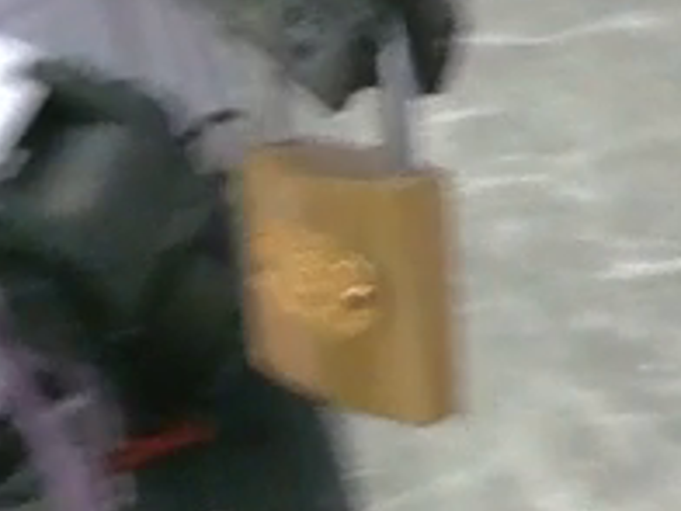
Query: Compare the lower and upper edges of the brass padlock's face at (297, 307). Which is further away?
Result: The lower edge
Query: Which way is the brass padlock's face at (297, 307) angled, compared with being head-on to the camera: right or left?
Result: Left
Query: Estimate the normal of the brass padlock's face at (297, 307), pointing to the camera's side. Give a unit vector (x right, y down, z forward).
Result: x=-0.69, y=0.26, z=-0.68
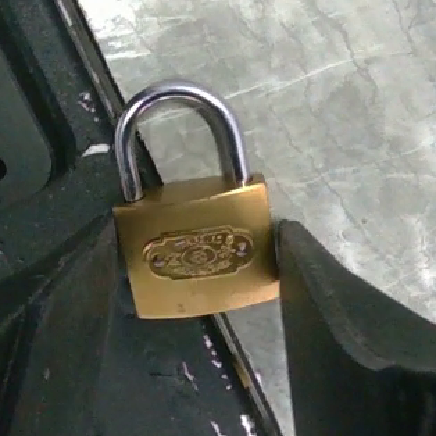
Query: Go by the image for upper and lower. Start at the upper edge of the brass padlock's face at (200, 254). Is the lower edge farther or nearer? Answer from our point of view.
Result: Farther
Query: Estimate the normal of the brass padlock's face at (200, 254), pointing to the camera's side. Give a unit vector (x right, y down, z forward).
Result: x=-0.01, y=0.34, z=-0.94
